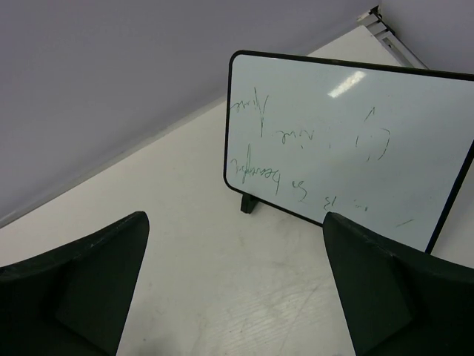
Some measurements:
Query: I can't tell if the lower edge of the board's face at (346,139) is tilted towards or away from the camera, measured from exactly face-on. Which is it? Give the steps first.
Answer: Normal (right, down, forward): [-0.60, 0.32, -0.73]
Result: away
